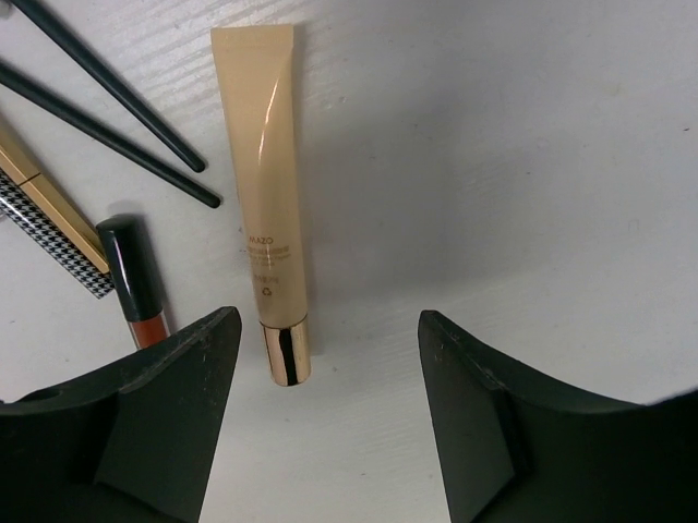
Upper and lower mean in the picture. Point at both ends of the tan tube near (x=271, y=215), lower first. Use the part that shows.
(x=290, y=384) and (x=251, y=26)
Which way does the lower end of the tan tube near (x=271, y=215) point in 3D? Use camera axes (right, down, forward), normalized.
(0.03, 0.92, 0.39)
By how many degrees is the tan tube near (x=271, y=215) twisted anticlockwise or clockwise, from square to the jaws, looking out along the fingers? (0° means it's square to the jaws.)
anticlockwise by 3°
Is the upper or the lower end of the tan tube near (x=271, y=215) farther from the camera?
lower
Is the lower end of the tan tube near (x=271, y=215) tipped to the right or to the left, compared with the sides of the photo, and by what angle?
right by 6°
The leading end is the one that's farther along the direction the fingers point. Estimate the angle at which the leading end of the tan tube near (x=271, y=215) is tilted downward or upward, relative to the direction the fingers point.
up by 63°
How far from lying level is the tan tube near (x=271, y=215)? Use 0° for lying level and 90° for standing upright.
5°
